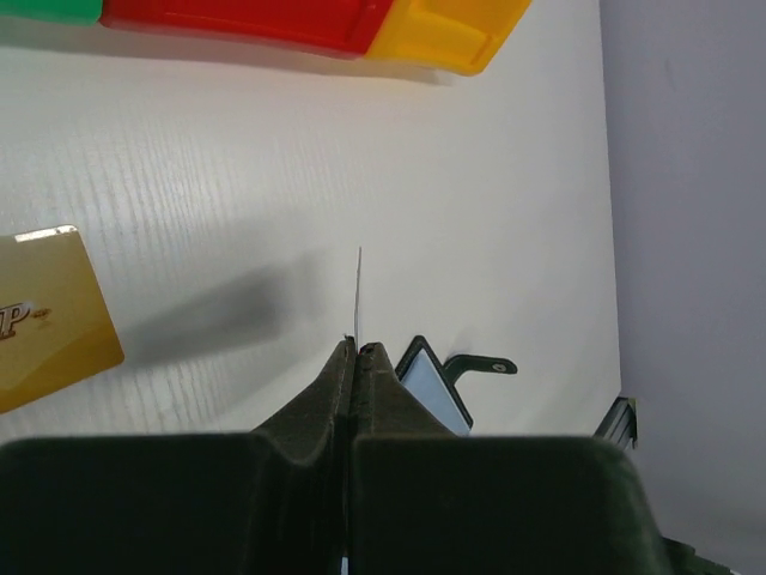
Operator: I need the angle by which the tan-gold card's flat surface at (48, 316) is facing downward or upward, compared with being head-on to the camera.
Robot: Down by 3 degrees.
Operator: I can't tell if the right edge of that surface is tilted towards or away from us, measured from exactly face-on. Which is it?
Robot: Away.
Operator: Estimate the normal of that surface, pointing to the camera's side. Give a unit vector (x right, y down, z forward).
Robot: (0.76, 0.01, -0.65)
